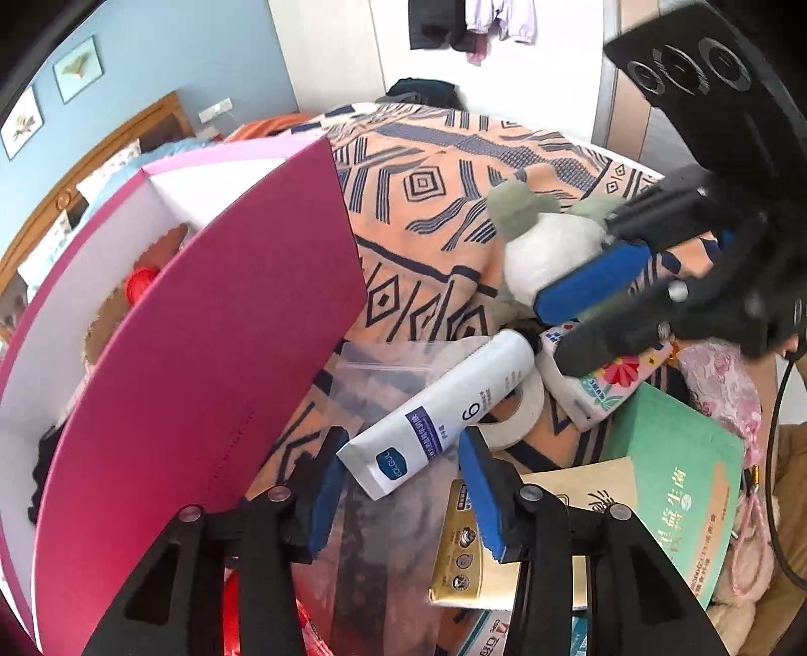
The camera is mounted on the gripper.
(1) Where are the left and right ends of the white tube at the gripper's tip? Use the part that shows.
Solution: <354, 478> and <527, 340>
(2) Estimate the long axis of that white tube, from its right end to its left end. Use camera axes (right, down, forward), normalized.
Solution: x=-0.79, y=0.51, z=-0.34
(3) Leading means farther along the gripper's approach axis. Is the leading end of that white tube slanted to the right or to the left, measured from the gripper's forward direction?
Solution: Right.
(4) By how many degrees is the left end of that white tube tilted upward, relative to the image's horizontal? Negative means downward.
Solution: -39
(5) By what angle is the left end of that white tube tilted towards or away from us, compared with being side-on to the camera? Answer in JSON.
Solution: {"direction": "towards", "degrees": 19}
